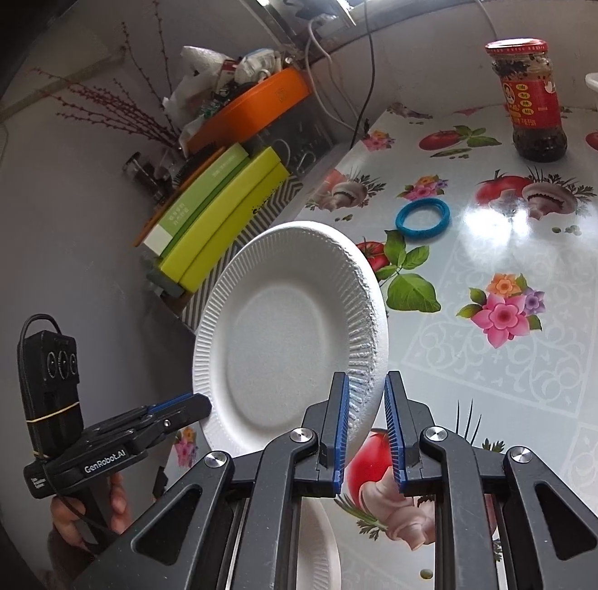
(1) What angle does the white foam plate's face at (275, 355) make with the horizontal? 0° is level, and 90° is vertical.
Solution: 19 deg
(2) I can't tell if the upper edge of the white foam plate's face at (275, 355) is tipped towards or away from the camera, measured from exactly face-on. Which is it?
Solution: away from the camera
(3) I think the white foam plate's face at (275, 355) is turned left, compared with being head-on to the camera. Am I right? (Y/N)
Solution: Y
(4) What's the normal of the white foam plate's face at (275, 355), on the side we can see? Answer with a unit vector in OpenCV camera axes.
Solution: x=-0.61, y=-0.28, z=-0.74
